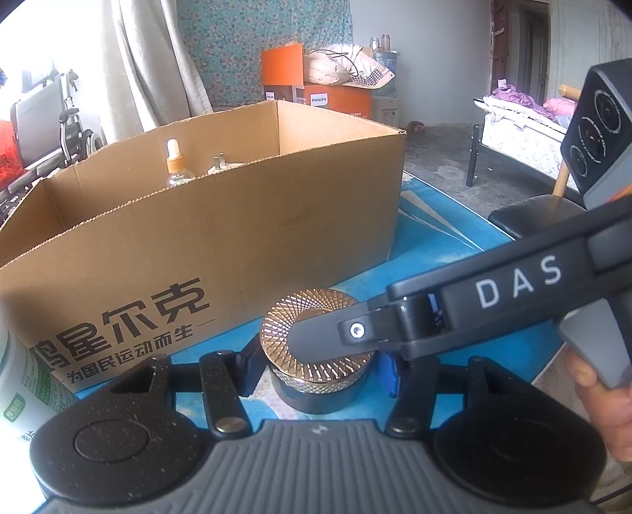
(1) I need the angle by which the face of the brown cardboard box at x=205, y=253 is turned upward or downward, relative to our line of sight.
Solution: 33° downward
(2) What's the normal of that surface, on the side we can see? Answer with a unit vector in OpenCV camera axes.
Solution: (0.51, 0.54, -0.67)
